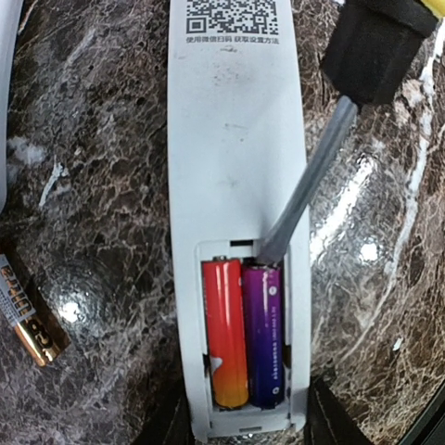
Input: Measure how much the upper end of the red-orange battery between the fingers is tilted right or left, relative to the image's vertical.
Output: 4° left
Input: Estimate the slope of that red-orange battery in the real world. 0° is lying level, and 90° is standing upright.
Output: 3°
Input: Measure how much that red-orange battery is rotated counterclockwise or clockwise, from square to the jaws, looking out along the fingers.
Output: 2° counterclockwise
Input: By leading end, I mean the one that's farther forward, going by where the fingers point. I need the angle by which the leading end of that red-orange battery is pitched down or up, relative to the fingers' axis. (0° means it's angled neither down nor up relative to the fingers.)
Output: 70° up
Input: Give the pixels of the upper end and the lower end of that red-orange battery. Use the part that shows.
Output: (221, 258) and (232, 407)
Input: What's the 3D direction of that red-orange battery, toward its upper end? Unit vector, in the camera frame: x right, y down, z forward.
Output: x=-0.06, y=-1.00, z=-0.05
